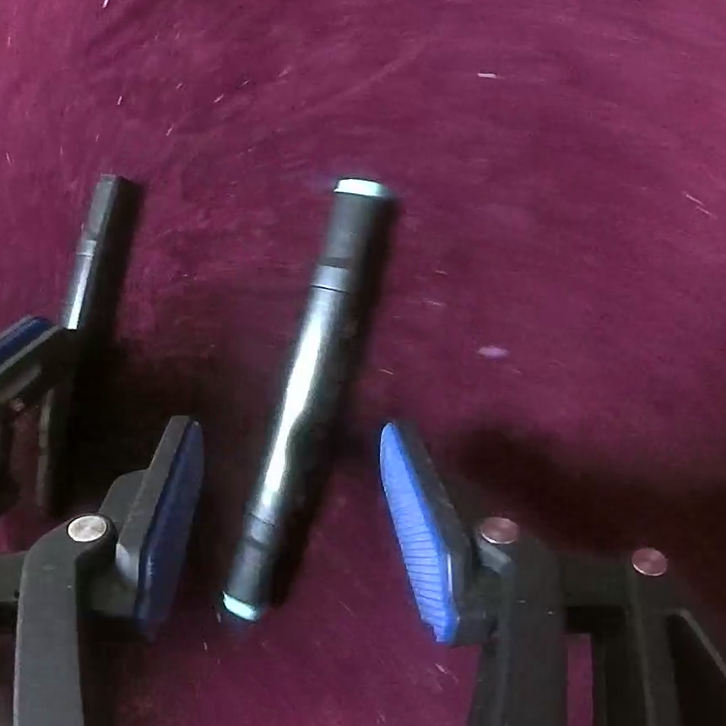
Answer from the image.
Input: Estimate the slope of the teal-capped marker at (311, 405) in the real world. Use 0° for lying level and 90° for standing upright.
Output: 0°.
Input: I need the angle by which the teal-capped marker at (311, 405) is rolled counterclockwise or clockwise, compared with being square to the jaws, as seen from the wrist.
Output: CW by 17°.
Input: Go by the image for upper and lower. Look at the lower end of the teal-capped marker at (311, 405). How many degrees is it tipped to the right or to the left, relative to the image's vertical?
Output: Left by 16°.
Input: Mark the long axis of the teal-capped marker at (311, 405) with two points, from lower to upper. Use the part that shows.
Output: (243, 624) and (372, 181)
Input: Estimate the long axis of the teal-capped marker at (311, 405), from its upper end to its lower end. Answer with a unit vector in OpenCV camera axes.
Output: [-0.27, 0.96, 0.01]
